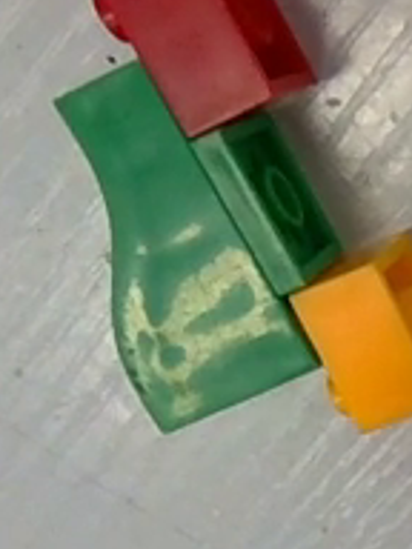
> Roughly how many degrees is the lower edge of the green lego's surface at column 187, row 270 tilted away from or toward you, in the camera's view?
away by 14°
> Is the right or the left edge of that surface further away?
left
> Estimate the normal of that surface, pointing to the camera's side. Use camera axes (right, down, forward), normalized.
(-0.36, 0.22, -0.91)
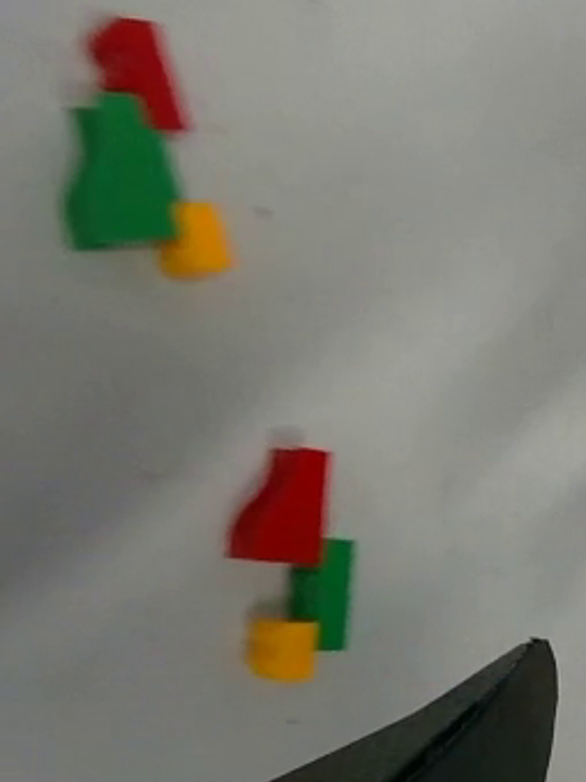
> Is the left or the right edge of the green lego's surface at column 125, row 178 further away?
right
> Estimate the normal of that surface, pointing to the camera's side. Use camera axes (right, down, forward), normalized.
(0.41, -0.08, -0.91)
